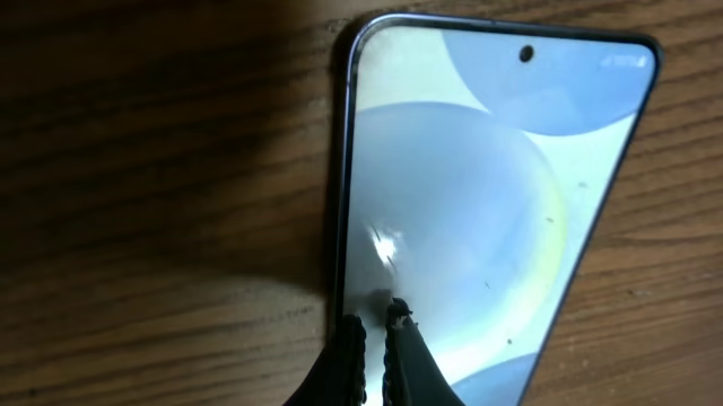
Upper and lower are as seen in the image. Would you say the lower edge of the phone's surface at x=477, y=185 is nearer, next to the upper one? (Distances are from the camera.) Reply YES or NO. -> NO
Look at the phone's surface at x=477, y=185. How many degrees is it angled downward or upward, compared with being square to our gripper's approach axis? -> 2° down
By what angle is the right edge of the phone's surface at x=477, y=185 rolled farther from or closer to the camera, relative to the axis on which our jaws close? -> 13° farther
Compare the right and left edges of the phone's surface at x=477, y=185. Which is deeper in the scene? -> right
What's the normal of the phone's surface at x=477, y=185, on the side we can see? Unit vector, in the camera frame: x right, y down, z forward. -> [0.22, 0.46, -0.86]
